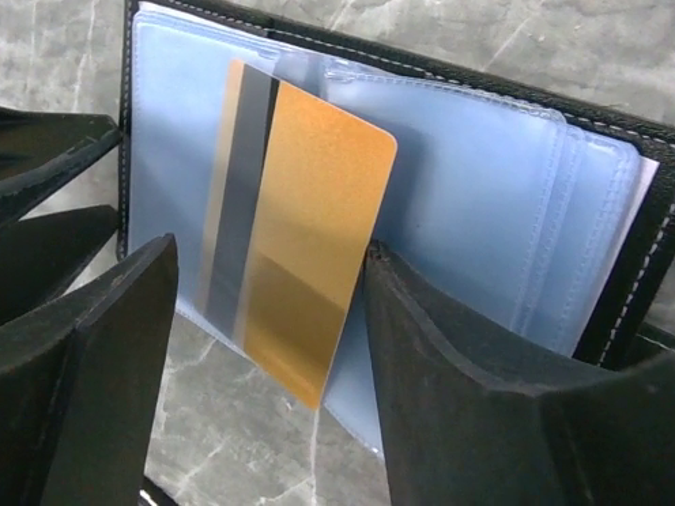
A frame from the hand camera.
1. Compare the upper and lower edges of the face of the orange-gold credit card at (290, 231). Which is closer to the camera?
Upper
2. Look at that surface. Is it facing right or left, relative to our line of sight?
Left
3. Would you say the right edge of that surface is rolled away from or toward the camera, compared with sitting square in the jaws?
Toward
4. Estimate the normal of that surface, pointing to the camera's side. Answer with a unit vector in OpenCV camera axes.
(-0.58, 0.32, -0.75)
